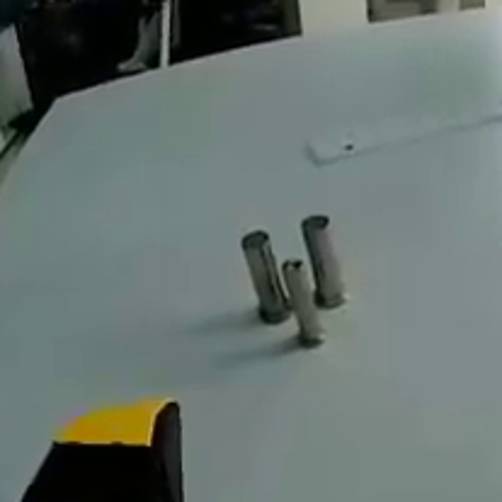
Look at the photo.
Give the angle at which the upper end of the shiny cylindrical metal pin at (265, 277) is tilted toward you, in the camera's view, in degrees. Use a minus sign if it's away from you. 36
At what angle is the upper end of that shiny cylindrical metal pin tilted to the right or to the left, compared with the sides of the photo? Left by 16 deg.
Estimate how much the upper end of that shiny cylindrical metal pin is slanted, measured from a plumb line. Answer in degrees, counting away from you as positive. 2
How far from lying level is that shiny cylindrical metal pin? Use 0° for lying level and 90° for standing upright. 88 deg.
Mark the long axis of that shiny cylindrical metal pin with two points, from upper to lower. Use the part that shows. (253, 231) and (278, 322)
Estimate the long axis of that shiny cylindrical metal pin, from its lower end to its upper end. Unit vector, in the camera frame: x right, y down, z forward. x=-0.22, y=-0.81, z=-0.54
